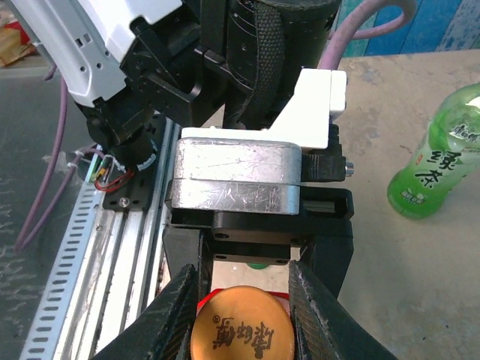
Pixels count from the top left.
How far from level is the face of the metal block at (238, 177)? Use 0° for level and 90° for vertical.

29°.

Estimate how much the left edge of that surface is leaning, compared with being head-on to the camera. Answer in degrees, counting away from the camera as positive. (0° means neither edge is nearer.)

4

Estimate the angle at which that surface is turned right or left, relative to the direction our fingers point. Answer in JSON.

{"direction": "left", "degrees": 2}

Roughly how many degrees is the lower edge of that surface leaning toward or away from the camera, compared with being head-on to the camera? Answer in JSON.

{"direction": "toward", "degrees": 6}

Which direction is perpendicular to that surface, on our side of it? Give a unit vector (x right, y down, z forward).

[-0.06, -0.10, -0.99]

